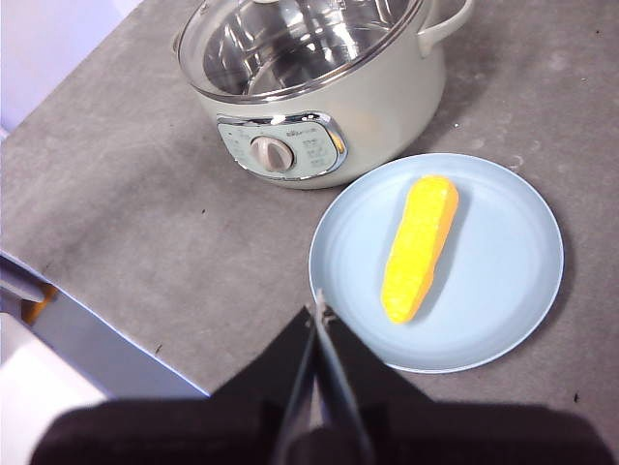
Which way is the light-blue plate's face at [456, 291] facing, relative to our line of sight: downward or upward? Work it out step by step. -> Normal (right, down, forward): (-0.33, -0.51, -0.79)
Result: Upward
